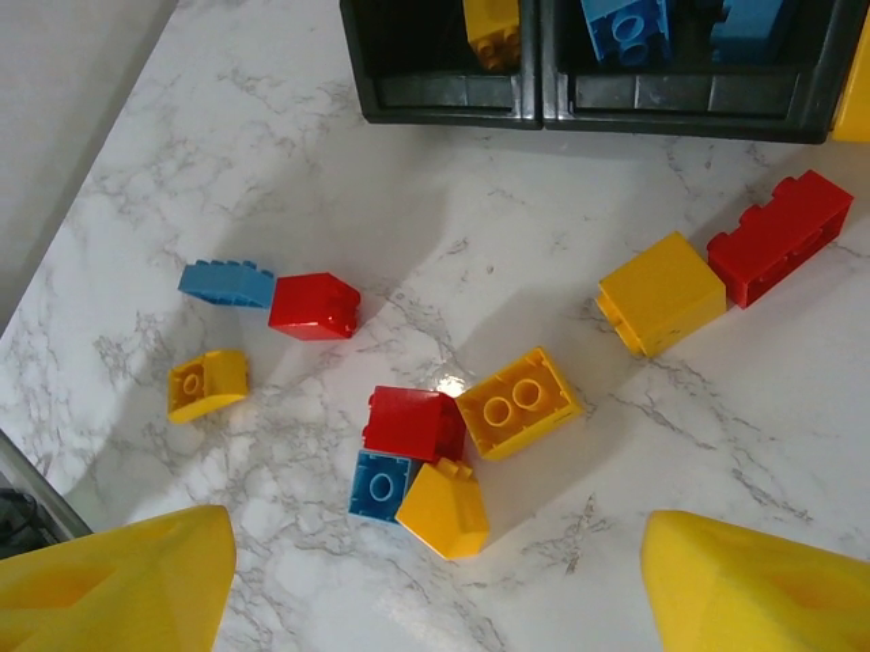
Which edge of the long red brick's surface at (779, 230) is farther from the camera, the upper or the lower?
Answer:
upper
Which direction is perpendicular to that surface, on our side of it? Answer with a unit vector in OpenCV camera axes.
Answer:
(-0.46, -0.28, -0.84)
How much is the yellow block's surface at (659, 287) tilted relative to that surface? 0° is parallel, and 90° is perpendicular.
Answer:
0°
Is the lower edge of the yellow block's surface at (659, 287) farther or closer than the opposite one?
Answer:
closer
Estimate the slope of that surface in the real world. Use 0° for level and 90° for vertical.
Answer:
1°
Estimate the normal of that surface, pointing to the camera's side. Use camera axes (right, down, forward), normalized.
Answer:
(-0.46, -0.29, -0.84)
